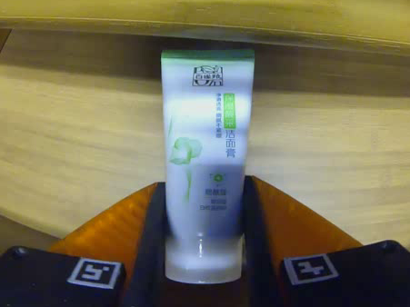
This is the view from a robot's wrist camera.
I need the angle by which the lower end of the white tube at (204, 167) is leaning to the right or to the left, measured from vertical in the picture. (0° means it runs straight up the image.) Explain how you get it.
Ends: lower (196, 283); upper (211, 48)
Result: 4° to the left.
